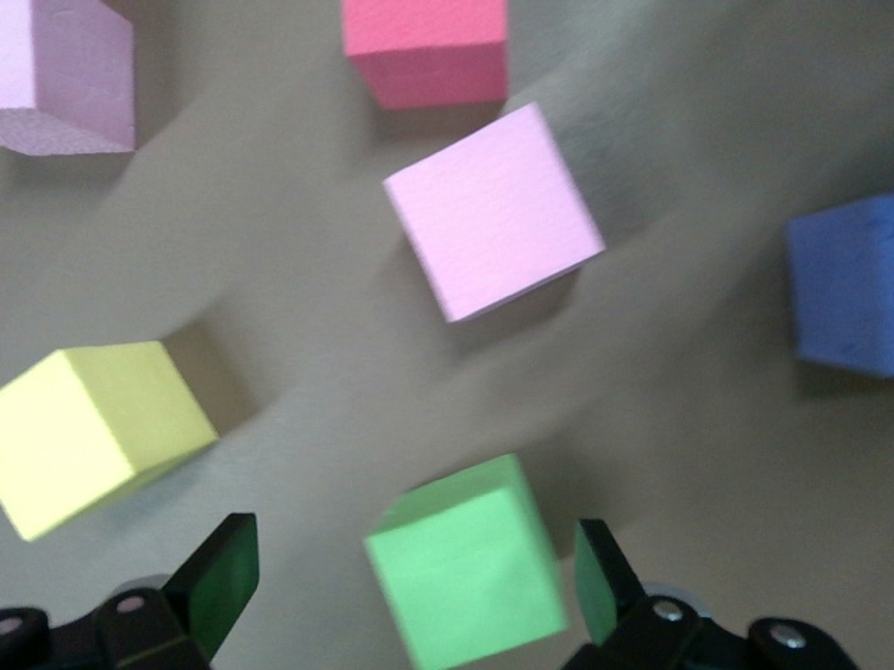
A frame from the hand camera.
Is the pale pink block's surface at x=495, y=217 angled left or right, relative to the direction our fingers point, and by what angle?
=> left by 6 deg
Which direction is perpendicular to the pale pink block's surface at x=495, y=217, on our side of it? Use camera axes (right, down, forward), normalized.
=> (-0.12, 0.05, -0.99)
